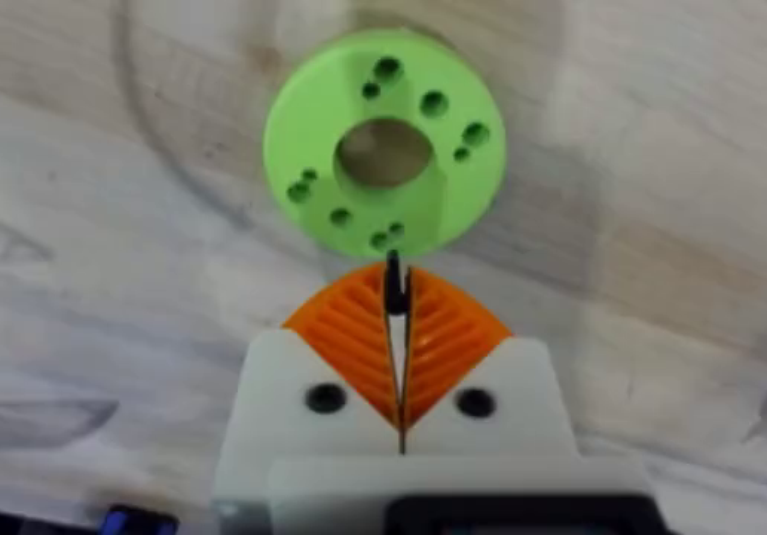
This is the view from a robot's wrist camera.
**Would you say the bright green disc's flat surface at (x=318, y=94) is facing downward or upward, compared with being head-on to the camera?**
down

